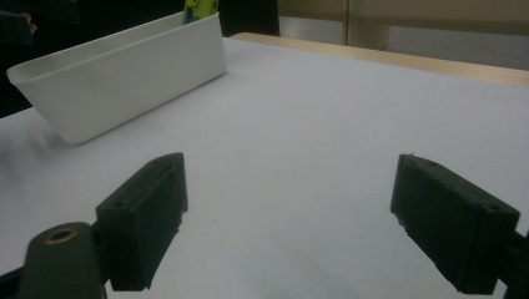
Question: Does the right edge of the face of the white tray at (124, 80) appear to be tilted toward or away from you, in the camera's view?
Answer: Away from me.

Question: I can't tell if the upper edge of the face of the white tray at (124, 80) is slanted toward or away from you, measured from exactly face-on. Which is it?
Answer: Toward me.

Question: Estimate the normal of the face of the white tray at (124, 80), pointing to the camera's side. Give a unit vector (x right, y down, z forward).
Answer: x=0.65, y=0.43, z=-0.63

